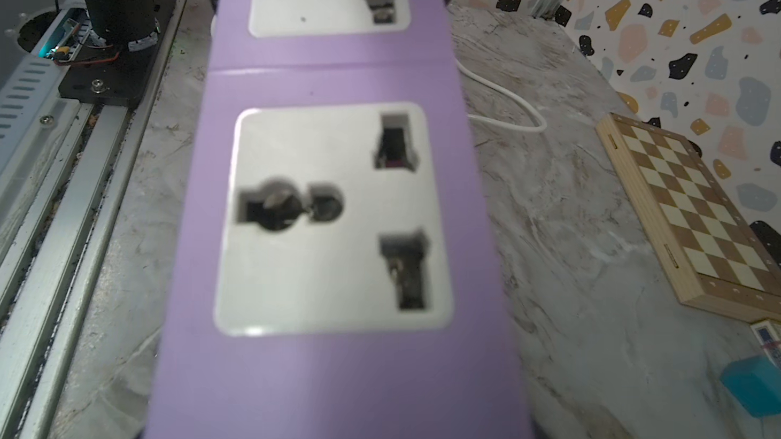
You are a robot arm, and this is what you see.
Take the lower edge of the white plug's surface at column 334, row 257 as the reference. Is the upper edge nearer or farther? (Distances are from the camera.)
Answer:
Farther
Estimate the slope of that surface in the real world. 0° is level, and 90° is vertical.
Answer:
21°
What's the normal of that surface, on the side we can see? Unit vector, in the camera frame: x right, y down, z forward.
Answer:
[0.08, -0.27, -0.96]
